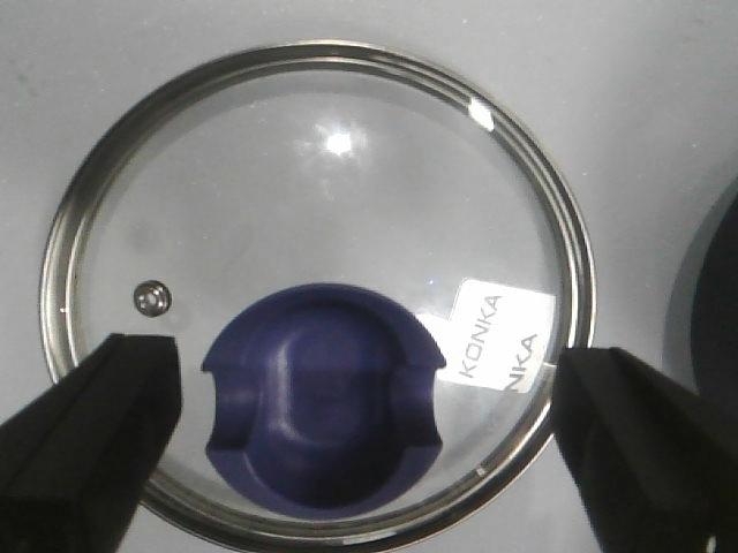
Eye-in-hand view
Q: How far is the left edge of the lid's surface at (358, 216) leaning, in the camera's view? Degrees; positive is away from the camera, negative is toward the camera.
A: -4
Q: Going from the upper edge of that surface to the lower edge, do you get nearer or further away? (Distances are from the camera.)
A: further away
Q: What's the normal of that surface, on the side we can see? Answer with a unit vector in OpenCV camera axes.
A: [0.09, 0.28, -0.96]
